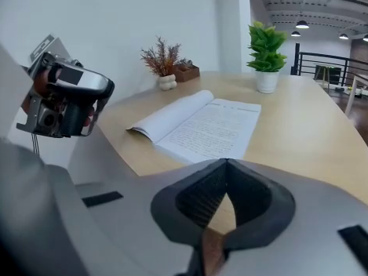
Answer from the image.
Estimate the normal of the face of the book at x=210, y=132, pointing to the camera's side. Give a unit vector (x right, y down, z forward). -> (-0.21, -0.75, -0.63)
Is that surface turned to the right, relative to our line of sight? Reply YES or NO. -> NO
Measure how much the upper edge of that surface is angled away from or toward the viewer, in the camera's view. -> 51 degrees away from the viewer
